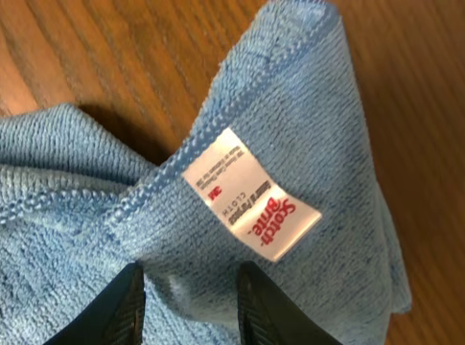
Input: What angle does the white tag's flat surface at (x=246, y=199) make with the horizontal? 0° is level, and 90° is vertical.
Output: 12 degrees
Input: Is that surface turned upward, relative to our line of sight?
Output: no
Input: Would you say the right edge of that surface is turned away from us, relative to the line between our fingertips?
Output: yes
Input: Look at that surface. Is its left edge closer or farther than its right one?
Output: closer
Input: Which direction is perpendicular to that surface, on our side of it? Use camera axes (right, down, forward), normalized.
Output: x=0.40, y=0.08, z=-0.91
